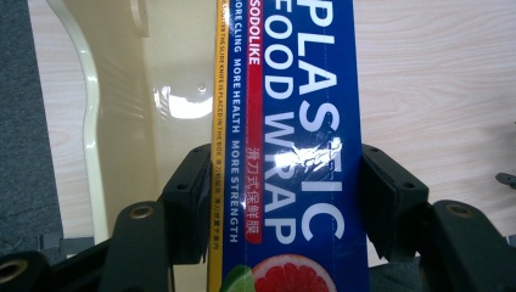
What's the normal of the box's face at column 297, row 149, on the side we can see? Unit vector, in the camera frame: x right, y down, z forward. [0.10, -0.19, -0.98]
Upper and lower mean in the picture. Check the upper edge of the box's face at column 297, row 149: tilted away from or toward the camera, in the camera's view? away from the camera
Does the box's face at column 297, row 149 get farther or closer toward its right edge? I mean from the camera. farther
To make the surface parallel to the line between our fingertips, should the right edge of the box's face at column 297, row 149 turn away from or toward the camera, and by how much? turn it toward the camera by 6°
